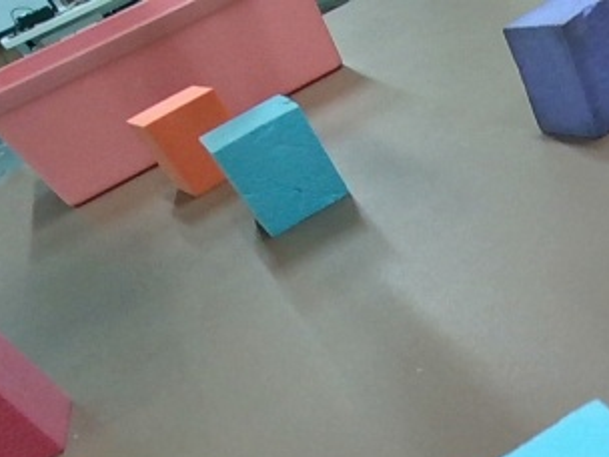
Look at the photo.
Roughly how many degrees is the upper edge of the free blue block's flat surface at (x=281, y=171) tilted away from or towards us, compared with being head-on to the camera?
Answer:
1° towards us.
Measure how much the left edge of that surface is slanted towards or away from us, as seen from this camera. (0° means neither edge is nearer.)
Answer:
2° towards us.
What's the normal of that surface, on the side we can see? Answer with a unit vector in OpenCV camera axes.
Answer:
[0.05, 0.08, -1.00]
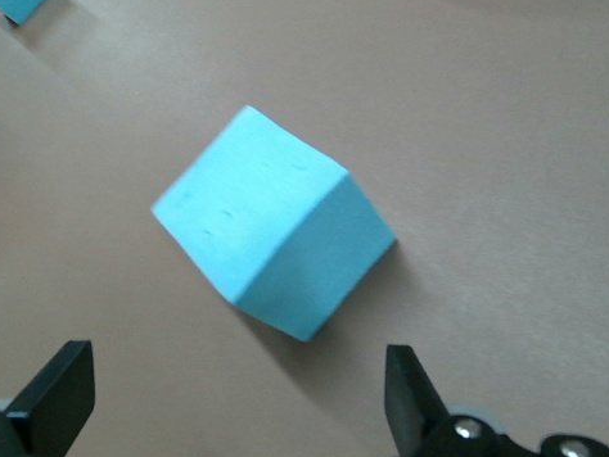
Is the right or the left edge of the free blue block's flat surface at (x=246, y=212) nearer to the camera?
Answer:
The right edge.
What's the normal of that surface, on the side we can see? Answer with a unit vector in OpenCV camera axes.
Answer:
[-0.40, -0.39, -0.83]
